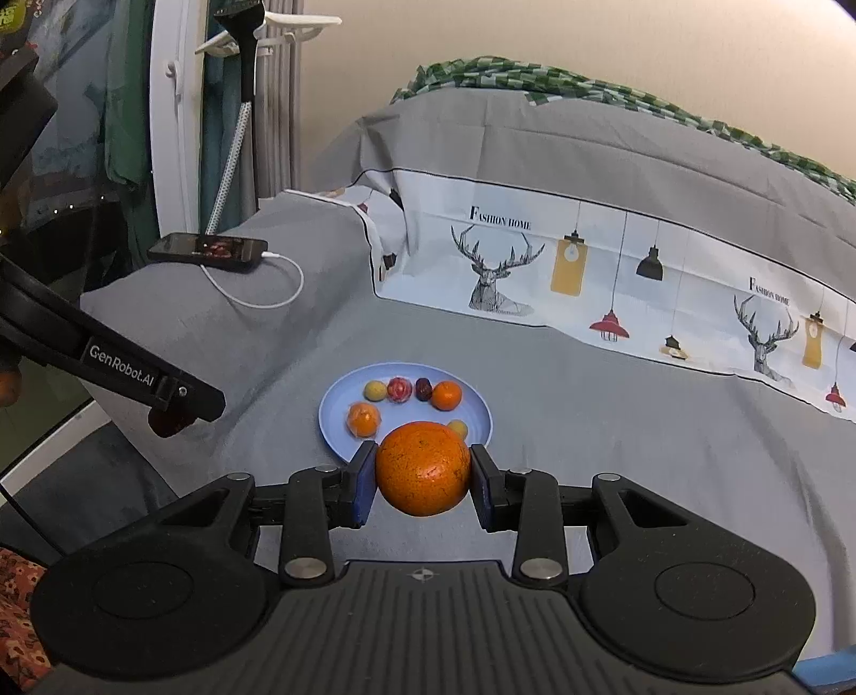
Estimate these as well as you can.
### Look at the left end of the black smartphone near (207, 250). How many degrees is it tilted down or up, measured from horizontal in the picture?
up by 6°

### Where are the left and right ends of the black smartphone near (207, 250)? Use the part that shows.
(148, 245) and (265, 257)

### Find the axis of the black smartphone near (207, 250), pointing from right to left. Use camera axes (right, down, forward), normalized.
[-0.98, -0.16, -0.15]

